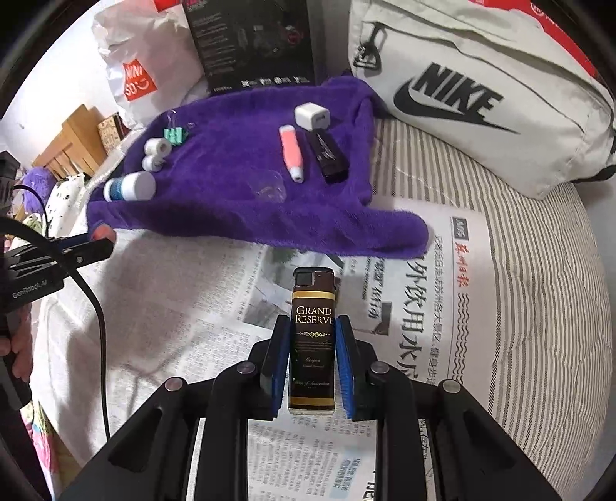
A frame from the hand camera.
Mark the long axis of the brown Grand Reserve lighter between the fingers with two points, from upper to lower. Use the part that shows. (315, 267) and (311, 414)
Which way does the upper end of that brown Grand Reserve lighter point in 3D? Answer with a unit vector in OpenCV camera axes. (0.04, -0.85, 0.53)
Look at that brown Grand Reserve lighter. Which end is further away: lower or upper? upper
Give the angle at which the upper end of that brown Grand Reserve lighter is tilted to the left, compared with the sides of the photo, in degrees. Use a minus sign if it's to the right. -2
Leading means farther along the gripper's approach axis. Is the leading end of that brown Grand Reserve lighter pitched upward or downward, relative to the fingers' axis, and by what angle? 46 degrees up
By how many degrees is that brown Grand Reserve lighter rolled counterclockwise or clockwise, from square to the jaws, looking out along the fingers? 2 degrees CW
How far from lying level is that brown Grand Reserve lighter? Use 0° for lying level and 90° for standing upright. 2 degrees
